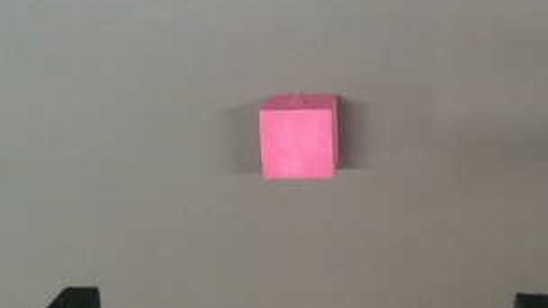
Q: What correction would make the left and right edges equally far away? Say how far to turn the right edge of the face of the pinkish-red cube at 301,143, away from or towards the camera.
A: turn it away from the camera by 7°
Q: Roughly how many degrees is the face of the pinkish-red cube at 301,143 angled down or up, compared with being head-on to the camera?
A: down by 17°
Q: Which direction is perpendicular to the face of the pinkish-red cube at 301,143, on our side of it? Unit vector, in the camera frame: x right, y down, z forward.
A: (-0.16, 0.31, -0.94)
